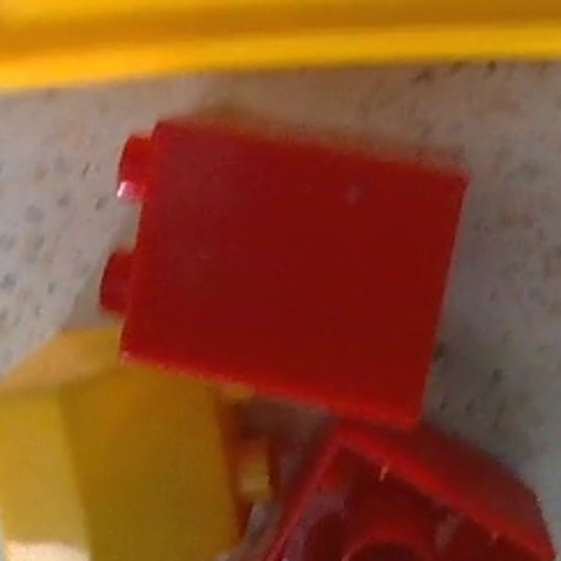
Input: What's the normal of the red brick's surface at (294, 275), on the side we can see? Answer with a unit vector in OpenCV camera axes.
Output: [-0.12, 0.22, -0.97]
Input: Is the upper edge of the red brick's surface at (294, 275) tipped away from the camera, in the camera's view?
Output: Nope.
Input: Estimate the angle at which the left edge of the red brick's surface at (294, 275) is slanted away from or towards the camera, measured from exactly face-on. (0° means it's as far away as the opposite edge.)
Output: 6° away.
